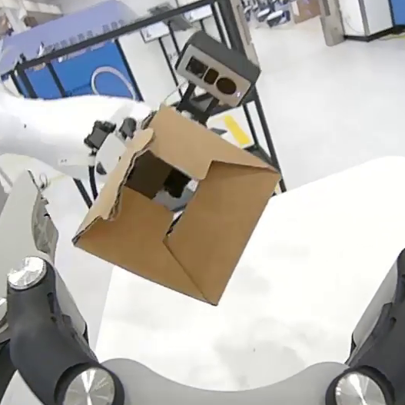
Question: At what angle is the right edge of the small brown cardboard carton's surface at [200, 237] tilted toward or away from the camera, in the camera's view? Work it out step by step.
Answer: Normal (right, down, forward): x=0.15, y=-0.02, z=-0.99
Result: Away from the camera by 8°

